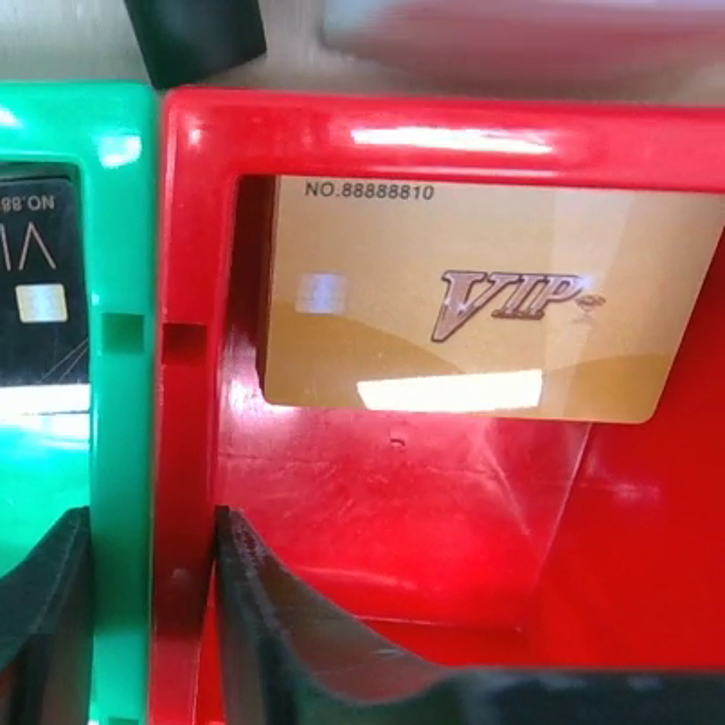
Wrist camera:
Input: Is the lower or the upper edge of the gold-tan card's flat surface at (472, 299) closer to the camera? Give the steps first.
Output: Normal (right, down, forward): x=0.18, y=0.40, z=-0.90
Result: the upper edge
